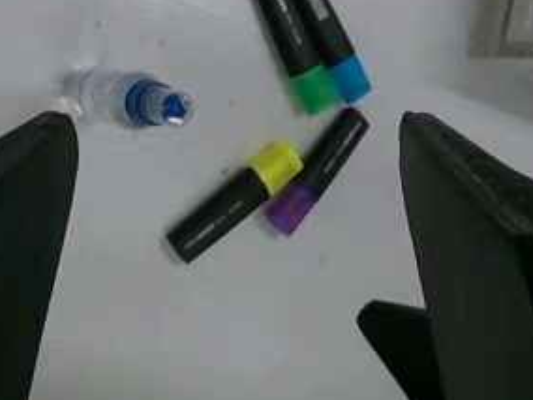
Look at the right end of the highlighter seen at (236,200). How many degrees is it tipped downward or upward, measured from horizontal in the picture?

39° upward

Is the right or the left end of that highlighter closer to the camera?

The left end

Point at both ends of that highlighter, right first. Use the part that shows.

(295,152) and (175,250)

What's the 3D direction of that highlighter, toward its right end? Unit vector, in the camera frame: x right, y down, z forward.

[0.74, -0.61, 0.30]

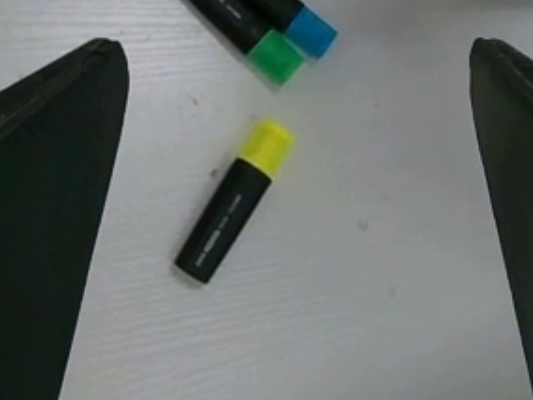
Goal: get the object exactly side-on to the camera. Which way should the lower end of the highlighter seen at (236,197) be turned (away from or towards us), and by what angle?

Turn it 14° away from us

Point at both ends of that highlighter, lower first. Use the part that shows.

(188,274) and (280,125)

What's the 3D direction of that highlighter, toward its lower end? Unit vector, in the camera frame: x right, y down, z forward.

[-0.50, 0.83, -0.25]

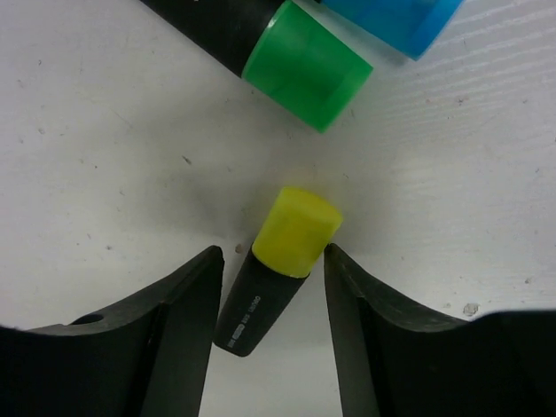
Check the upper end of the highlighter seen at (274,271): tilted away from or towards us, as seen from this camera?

Towards us

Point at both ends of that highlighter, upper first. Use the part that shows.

(318,197) and (227,352)

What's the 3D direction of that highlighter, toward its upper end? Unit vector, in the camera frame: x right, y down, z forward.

[0.38, -0.74, -0.55]

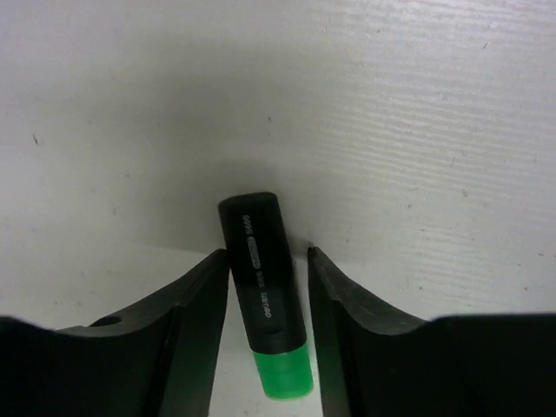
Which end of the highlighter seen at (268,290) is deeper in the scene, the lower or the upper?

The lower end

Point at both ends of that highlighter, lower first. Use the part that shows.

(291,399) and (248,193)

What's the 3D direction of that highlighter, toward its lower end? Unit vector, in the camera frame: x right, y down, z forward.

[0.18, 0.94, 0.28]

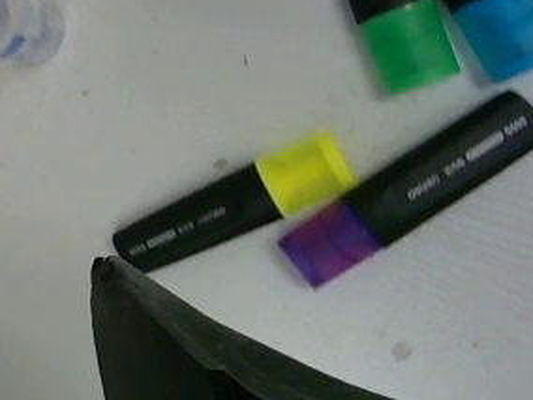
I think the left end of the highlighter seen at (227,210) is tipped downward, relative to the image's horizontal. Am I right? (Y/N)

Y

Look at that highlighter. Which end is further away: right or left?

The left end

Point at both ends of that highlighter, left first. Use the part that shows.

(121,258) and (344,157)

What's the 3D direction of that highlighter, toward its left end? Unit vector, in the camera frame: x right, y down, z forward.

[-0.89, 0.44, 0.11]

